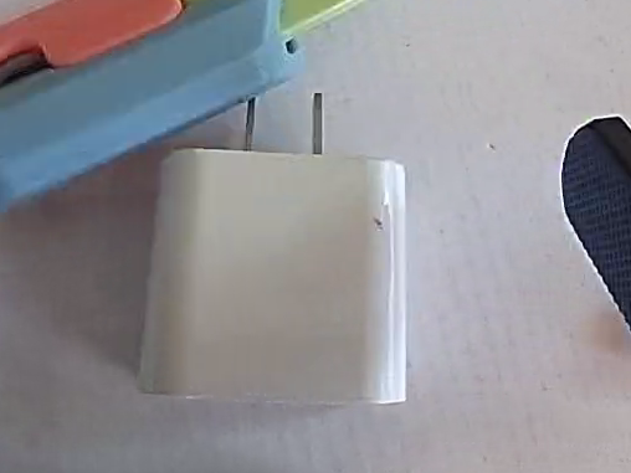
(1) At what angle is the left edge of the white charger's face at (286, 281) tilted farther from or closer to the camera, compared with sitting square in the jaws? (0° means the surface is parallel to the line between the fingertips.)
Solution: 2° closer to the camera
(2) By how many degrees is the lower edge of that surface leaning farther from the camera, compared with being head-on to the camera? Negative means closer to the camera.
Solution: -7
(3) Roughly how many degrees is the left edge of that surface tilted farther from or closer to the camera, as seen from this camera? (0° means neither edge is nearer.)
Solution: 5° closer to the camera
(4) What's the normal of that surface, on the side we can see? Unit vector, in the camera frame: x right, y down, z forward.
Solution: [0.13, -0.18, -0.98]
